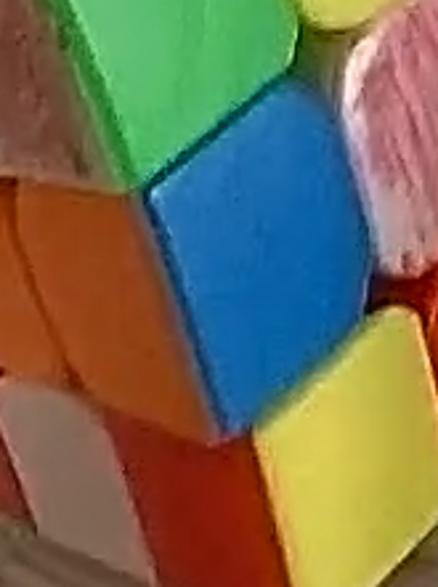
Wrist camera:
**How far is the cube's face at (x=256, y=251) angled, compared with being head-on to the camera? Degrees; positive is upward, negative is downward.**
-13

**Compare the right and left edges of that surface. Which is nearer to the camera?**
Left.

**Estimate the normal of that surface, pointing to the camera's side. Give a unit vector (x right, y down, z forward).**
x=0.61, y=0.20, z=-0.76

